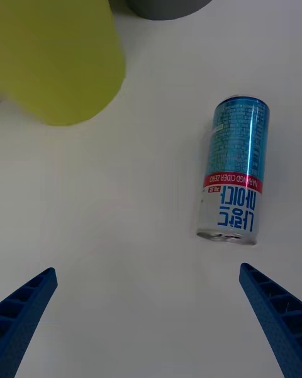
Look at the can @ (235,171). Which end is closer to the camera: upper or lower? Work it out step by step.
Ends: upper (244,95); lower (226,242)
Axis, lower to upper (right, down, forward): (0.20, -0.94, 0.29)
Result: Lower

